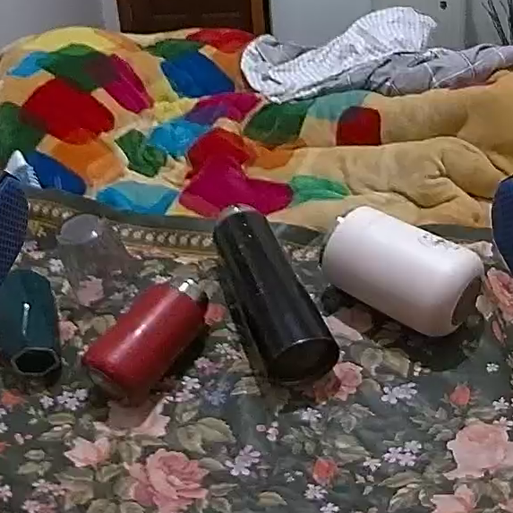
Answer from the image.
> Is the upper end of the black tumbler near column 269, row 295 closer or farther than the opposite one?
Farther
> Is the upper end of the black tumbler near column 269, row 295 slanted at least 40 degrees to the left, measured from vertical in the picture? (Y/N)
N
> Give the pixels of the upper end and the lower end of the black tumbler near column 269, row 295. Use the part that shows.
column 230, row 207 and column 310, row 381
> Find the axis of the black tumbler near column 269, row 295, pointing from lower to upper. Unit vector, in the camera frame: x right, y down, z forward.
(-0.28, -0.64, 0.71)
